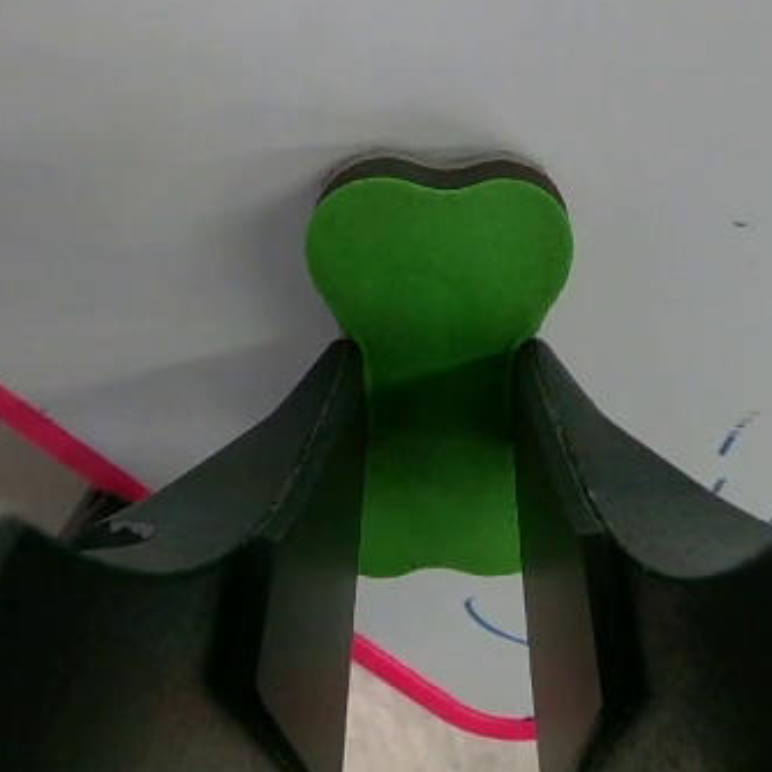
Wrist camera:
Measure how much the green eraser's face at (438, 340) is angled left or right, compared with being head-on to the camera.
left by 1°
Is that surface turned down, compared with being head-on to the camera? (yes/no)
yes
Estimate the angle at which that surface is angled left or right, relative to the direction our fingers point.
0°
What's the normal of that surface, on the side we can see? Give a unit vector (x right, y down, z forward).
(-0.07, 0.44, -0.89)
